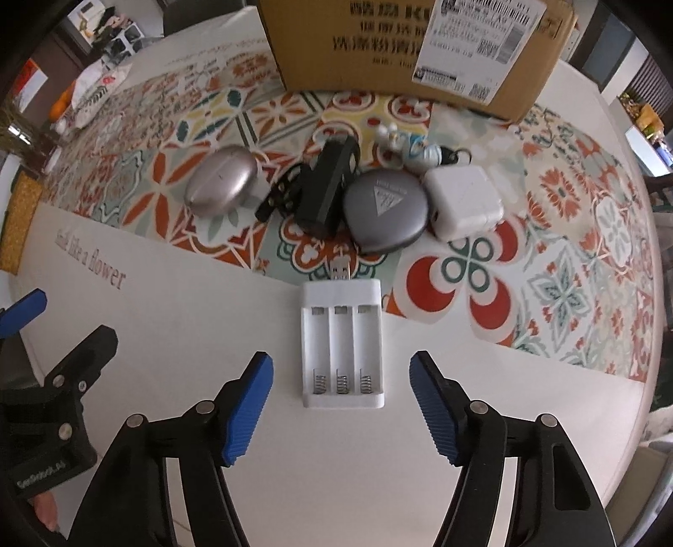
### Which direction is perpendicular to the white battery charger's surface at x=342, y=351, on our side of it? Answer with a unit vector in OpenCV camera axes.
x=-0.13, y=-0.26, z=-0.96

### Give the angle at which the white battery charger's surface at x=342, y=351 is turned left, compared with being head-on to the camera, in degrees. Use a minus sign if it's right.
6

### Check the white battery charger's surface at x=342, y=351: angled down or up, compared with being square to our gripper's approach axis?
Up

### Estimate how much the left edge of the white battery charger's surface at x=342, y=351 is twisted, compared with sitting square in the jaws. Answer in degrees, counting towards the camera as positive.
-7

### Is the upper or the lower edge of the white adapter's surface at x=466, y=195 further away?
The upper edge

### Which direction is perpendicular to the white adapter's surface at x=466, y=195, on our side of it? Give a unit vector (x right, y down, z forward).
x=-0.09, y=-0.25, z=-0.97

